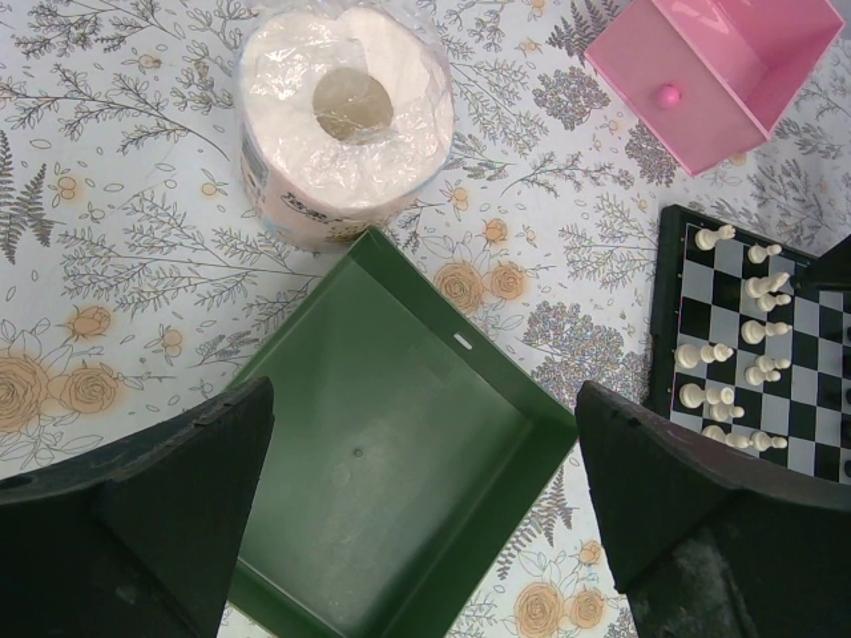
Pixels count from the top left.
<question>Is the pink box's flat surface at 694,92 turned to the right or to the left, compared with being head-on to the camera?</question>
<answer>Left.</answer>
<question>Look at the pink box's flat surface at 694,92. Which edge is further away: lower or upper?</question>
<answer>Lower.</answer>
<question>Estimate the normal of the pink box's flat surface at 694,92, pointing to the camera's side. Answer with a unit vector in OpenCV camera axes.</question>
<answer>[-0.60, 0.74, -0.30]</answer>
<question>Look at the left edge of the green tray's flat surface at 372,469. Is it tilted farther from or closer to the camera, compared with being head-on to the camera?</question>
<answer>Closer.</answer>
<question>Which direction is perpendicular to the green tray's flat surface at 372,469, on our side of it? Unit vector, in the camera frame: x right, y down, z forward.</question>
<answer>[0.32, -0.13, -0.94]</answer>
